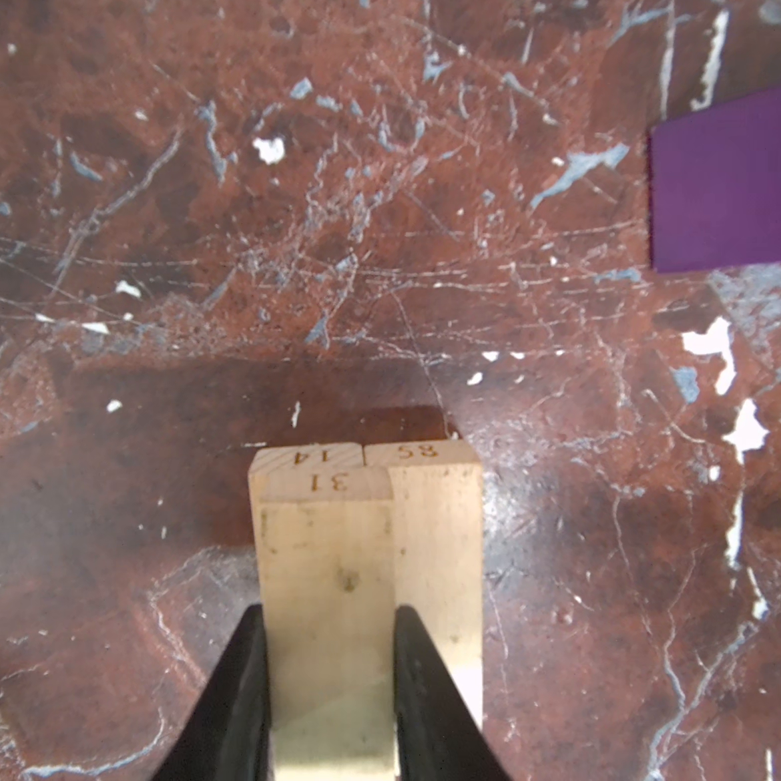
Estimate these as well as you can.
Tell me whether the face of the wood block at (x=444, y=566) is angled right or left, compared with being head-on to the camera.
right

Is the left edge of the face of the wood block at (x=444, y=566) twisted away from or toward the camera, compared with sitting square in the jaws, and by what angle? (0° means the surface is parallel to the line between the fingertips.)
0°

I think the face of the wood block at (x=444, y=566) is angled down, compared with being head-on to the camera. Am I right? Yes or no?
yes

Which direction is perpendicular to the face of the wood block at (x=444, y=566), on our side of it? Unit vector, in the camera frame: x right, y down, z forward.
x=0.13, y=0.22, z=-0.97

